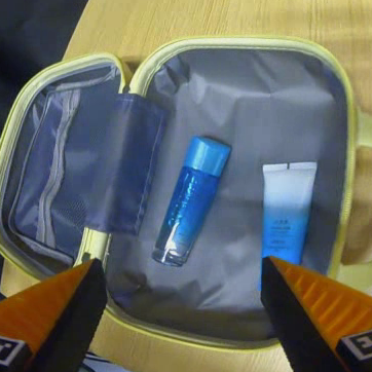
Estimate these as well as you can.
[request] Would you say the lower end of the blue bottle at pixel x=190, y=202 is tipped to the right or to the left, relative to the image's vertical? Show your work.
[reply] Ends: lower x=167, y=265; upper x=212, y=138
Result: left
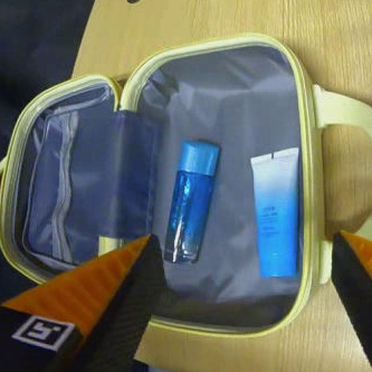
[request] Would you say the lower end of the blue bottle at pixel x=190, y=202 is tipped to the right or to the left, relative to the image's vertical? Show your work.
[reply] Ends: lower x=178, y=263; upper x=202, y=141
Result: left
